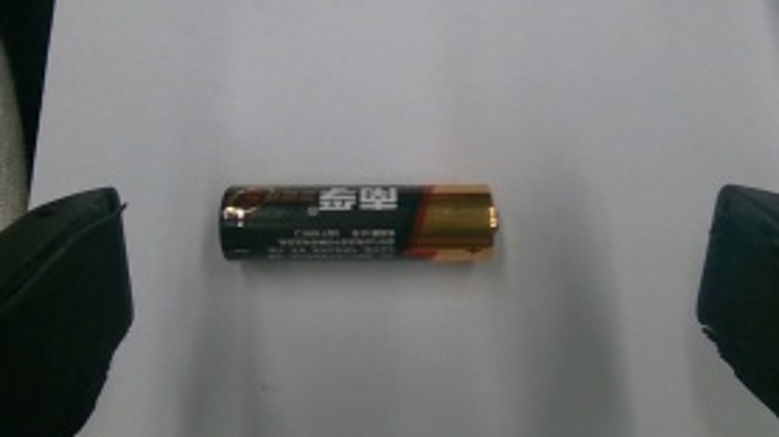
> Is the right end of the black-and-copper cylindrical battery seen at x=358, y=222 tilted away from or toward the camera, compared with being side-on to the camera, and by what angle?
toward by 3°
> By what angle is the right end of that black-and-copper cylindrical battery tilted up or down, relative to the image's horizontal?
up by 1°
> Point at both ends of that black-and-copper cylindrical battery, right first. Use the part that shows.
x=497, y=219 and x=219, y=225
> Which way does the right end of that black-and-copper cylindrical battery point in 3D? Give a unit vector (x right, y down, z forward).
(1.00, -0.02, 0.01)
